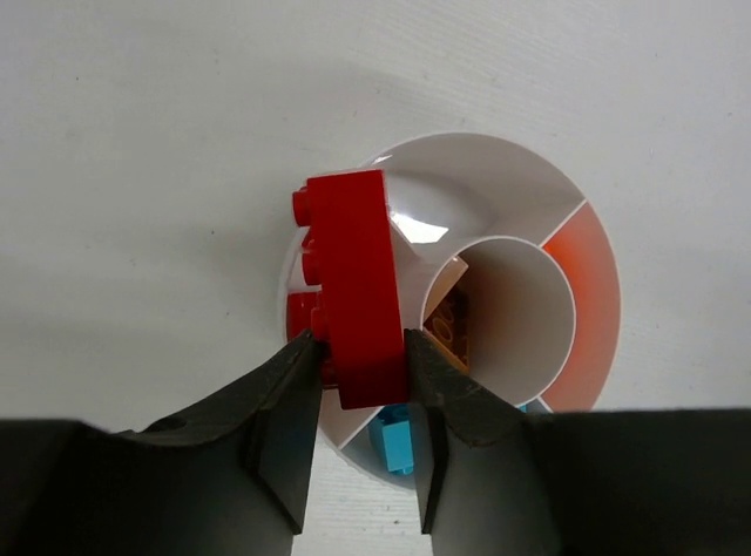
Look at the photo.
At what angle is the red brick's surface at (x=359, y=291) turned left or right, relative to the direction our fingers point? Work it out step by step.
Normal (right, down, forward): [0.01, 0.21, -0.98]
Fingers: [0.00, -0.76, 0.65]
Result: right by 1 deg
